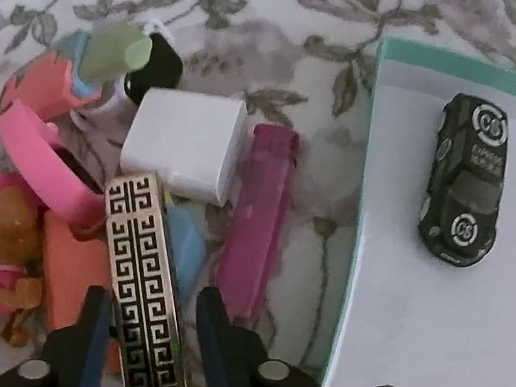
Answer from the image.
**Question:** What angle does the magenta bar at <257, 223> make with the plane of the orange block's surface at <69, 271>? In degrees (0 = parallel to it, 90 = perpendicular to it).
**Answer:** 1°

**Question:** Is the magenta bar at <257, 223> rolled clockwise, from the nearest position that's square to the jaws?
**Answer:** yes

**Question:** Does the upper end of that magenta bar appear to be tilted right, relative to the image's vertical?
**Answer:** yes

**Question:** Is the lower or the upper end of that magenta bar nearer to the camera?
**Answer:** the lower end

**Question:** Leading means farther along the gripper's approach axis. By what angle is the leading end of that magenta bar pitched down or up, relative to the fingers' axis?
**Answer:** up by 59°

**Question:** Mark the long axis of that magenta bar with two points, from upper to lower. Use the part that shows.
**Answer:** <274, 124> and <234, 321>

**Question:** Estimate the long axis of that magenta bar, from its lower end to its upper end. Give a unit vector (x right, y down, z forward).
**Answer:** (0.18, -0.92, 0.34)

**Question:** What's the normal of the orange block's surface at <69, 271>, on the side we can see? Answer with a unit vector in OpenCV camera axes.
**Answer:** (0.05, -0.35, -0.93)

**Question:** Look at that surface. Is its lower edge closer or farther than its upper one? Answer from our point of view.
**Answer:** closer

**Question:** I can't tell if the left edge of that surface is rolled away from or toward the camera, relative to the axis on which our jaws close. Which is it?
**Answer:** away from the camera

